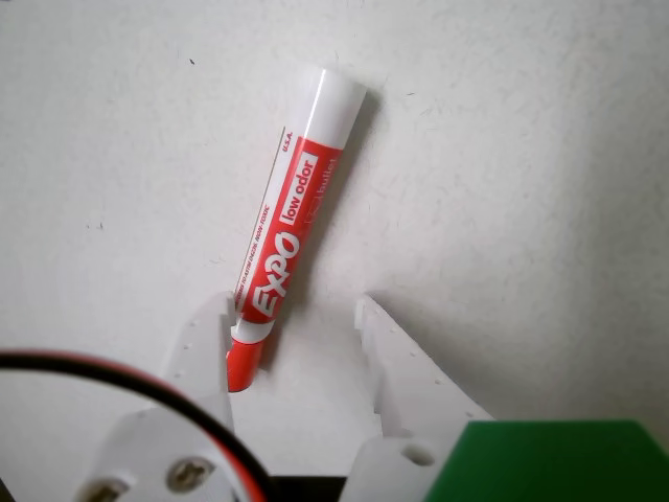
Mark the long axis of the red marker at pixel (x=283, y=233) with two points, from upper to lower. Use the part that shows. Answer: (x=335, y=74) and (x=230, y=390)
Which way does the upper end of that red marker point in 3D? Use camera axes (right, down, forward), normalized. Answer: (0.35, -0.84, -0.41)
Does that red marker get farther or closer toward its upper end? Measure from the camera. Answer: closer
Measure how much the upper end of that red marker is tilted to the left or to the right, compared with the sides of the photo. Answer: 18° to the right
